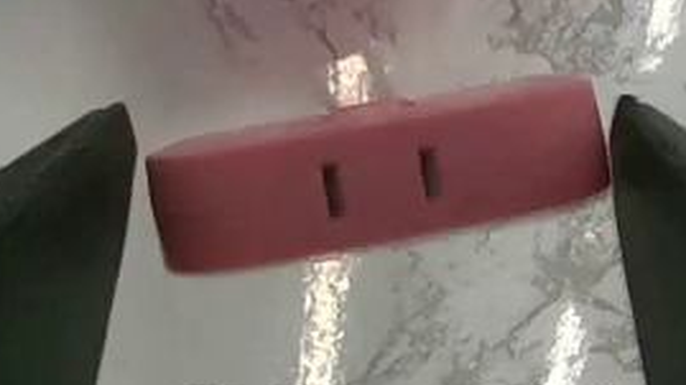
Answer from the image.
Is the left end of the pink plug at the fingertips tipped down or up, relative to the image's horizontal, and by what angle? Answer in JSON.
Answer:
{"direction": "down", "degrees": 11}
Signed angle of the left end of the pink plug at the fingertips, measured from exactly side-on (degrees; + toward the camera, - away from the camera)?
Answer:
2
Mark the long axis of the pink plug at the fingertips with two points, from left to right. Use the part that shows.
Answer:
[153, 220] and [605, 136]
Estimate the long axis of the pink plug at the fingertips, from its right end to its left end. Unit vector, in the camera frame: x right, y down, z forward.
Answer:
(-0.98, 0.18, 0.00)
